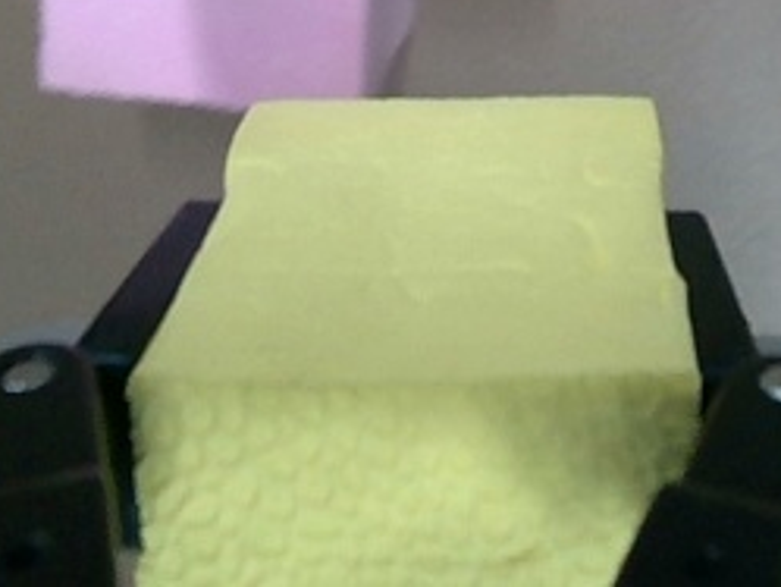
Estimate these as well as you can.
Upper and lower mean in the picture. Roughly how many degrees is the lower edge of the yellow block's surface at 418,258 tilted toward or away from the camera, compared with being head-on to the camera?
Toward by 59°.
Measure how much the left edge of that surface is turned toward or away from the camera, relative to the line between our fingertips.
Toward by 1°.
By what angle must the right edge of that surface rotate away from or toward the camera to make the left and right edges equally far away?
Turn it away from the camera by 4°.
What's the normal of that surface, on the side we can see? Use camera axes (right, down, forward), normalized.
(-0.05, -0.85, -0.53)
